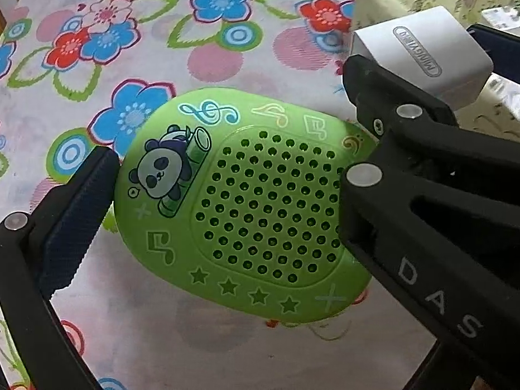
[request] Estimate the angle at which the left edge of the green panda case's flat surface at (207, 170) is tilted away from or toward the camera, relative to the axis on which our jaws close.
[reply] Away by 1°.
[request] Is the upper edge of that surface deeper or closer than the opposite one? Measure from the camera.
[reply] Deeper.
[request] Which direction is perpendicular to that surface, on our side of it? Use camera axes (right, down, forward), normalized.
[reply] [0.02, -0.19, -0.98]
